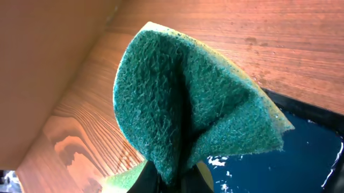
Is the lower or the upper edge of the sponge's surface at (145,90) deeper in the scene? the lower edge
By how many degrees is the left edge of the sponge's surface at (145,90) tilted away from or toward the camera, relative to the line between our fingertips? away from the camera by 12°
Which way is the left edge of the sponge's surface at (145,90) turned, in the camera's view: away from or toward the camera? away from the camera
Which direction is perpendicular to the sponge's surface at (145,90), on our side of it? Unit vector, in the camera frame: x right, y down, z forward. x=-0.21, y=0.23, z=-0.95
